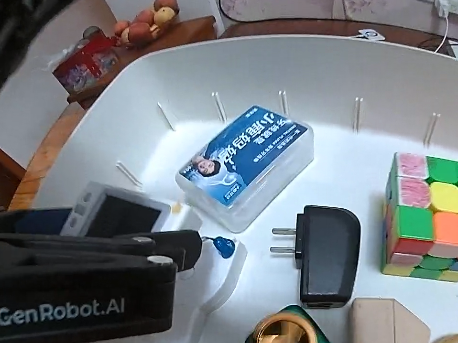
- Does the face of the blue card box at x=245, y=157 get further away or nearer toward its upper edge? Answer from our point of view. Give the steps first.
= Normal (right, down, forward): x=-0.29, y=-0.59, z=-0.75
Result: Further away.
